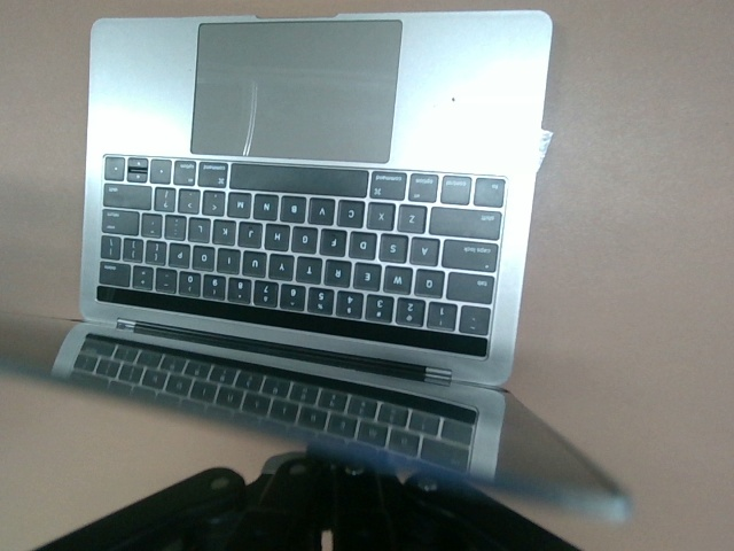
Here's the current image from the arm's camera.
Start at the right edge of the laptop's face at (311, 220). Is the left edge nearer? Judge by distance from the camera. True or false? false
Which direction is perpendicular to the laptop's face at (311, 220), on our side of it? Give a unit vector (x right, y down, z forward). [-0.23, 0.04, -0.97]
